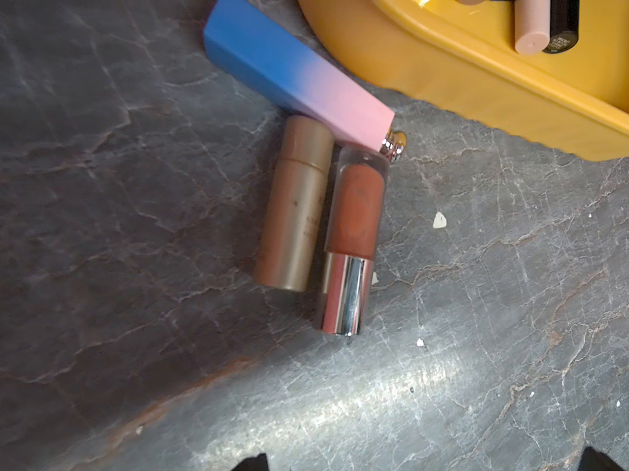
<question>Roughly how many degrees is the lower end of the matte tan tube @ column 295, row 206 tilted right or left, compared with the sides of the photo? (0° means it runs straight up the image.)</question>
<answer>11 degrees left.</answer>
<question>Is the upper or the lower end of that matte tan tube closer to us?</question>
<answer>Lower.</answer>
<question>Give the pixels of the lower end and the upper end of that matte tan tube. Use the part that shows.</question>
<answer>column 279, row 289 and column 312, row 119</answer>
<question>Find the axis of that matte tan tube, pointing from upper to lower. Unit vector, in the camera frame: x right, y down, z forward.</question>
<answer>(-0.21, 0.97, -0.08)</answer>
